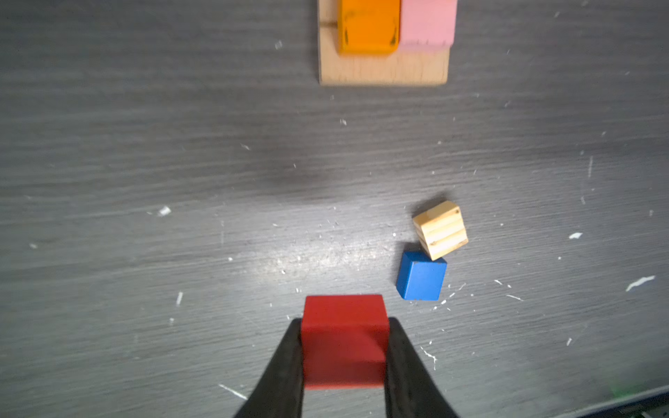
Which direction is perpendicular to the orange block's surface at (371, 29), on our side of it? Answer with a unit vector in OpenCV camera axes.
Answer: [0.12, 0.34, -0.93]
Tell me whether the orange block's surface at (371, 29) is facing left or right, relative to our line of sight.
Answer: Right.
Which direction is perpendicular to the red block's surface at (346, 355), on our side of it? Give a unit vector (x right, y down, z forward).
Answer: [-0.01, 0.19, -0.98]
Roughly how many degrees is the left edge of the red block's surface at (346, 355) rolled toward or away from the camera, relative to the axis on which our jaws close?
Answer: 1° toward.
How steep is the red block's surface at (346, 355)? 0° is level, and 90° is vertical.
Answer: 11°.
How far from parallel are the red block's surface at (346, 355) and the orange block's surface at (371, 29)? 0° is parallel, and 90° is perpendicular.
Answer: 12°.
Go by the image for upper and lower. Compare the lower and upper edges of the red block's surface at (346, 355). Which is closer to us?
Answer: Upper.
